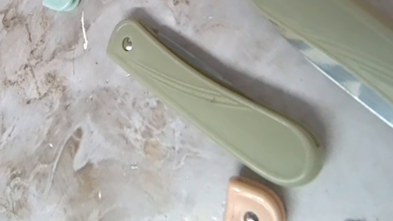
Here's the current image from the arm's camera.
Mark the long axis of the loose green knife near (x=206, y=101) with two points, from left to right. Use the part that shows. (x=112, y=33) and (x=314, y=180)
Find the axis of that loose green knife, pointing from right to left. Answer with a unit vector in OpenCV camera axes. [-0.76, -0.52, 0.38]
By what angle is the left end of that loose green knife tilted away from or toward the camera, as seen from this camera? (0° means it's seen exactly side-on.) Away from the camera by 23 degrees.
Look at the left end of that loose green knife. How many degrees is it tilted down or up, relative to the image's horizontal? Up by 36 degrees.
